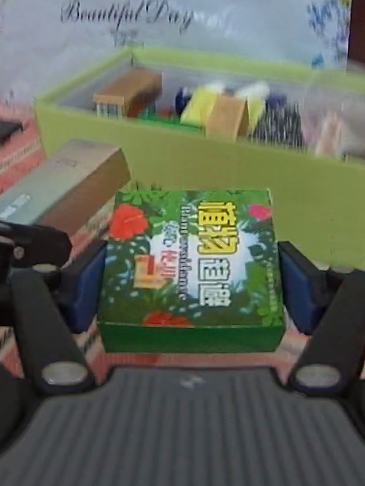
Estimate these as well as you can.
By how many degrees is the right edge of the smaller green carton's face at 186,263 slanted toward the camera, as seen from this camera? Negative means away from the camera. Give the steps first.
Normal (right, down, forward): (-0.03, -0.55, -0.83)
Result: 2
